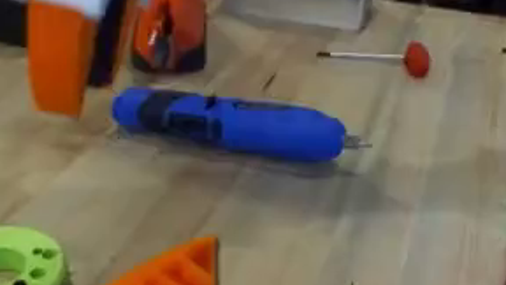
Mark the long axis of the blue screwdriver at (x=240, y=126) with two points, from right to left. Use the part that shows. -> (x=367, y=148) and (x=113, y=104)
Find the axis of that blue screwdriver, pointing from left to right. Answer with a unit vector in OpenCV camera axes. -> [0.96, 0.17, -0.22]
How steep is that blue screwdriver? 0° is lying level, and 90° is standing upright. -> 1 degree
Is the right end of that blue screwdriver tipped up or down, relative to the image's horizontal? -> down
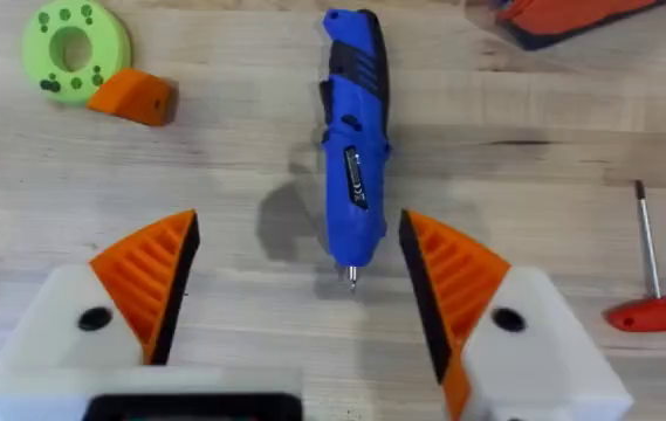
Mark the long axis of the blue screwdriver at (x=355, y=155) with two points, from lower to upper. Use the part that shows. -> (x=353, y=291) and (x=357, y=8)
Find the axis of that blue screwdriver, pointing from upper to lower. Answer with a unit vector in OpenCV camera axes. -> [-0.01, 1.00, 0.06]
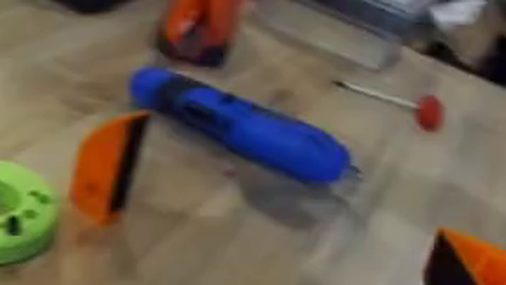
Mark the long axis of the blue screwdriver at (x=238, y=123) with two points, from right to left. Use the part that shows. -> (x=347, y=171) and (x=132, y=77)
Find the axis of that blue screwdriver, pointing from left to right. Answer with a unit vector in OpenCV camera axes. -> [0.89, 0.41, -0.20]
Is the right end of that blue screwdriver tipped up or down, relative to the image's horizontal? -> down
